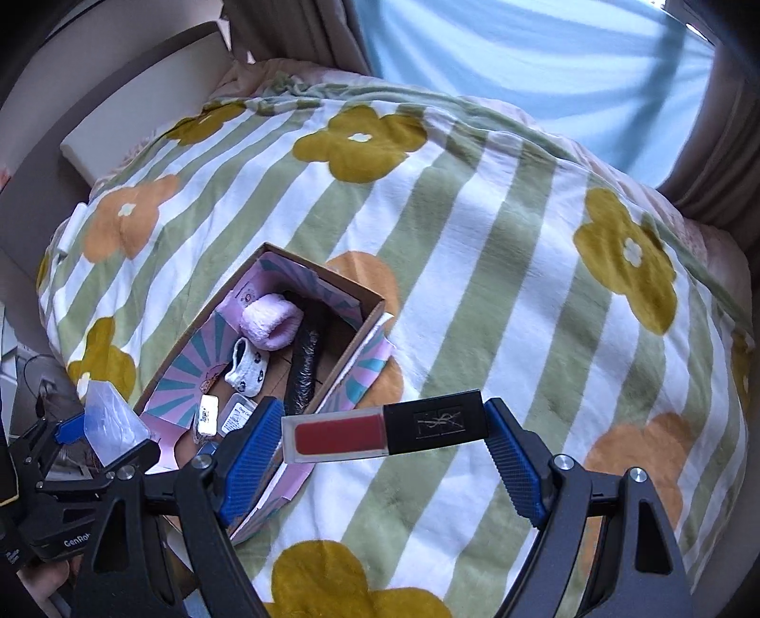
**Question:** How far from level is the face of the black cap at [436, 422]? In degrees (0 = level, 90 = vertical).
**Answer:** 5°

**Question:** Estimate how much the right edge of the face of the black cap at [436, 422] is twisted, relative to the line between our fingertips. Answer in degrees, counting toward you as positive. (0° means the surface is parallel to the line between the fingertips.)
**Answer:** 7

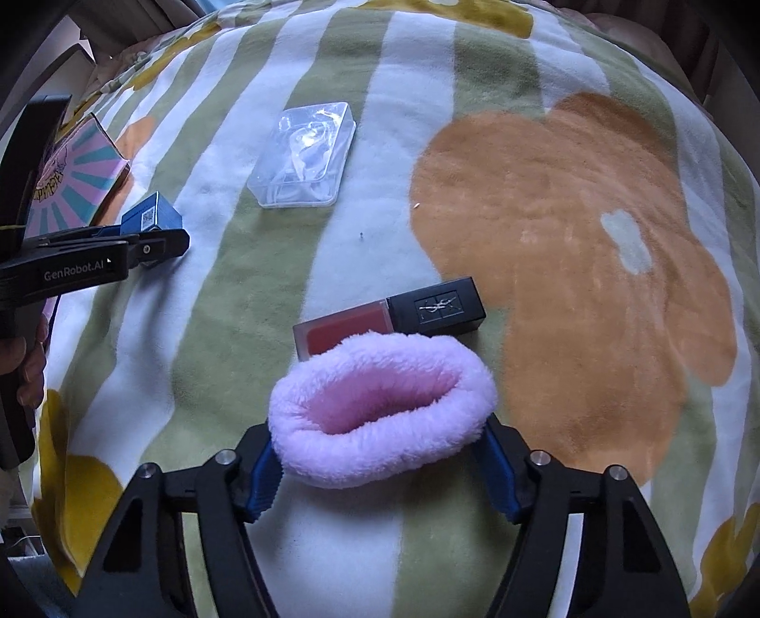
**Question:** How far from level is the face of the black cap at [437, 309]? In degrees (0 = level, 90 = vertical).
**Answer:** 2°

